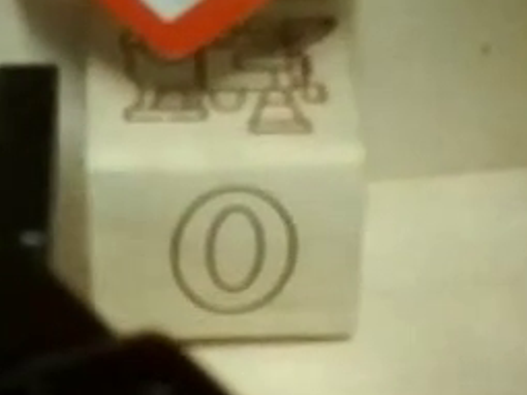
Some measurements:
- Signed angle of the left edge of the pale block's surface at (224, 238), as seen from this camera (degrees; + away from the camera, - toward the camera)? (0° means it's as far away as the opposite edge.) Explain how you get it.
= Normal (right, down, forward): x=0.09, y=0.68, z=-0.73
Result: -5
